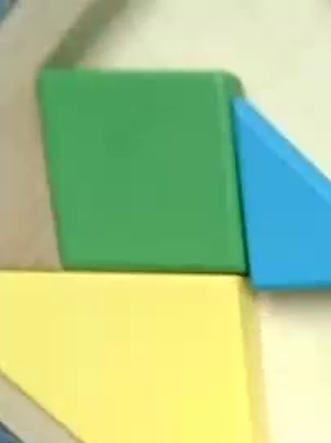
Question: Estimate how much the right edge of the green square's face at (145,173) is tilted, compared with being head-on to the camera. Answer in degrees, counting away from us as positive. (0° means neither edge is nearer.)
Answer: -29

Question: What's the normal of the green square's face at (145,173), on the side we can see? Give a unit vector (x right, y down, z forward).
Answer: x=-0.47, y=0.04, z=-0.88

